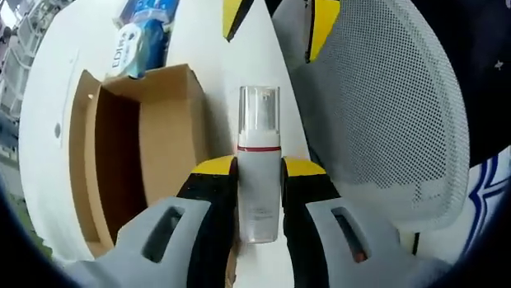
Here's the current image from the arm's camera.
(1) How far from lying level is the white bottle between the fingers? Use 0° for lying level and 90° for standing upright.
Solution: 11 degrees
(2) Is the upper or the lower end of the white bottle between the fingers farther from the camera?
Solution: Lower
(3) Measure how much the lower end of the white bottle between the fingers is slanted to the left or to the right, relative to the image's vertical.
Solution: Right by 1 degree
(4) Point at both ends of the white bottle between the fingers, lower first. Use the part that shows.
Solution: (x=260, y=243) and (x=257, y=86)
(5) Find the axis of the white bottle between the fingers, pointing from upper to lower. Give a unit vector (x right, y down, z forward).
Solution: (0.01, 1.00, 0.10)
